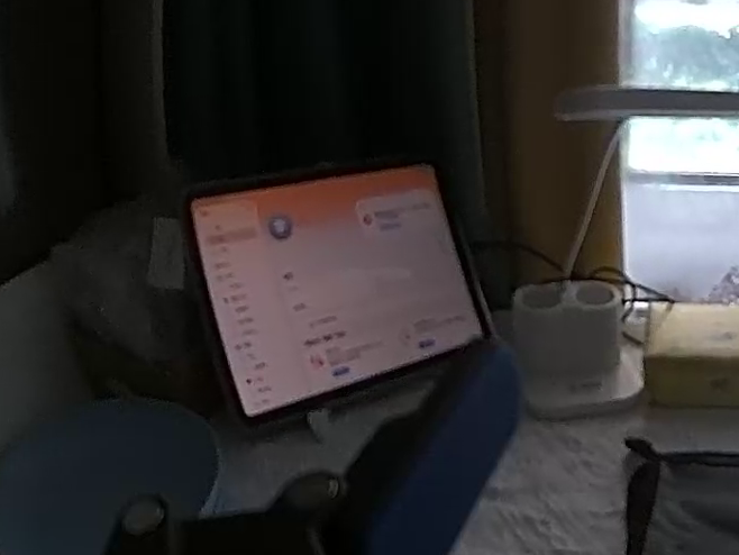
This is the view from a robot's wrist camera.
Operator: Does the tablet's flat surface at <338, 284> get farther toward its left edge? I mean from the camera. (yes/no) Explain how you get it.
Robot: Normal (right, down, forward): x=0.36, y=-0.17, z=-0.92
Result: No.
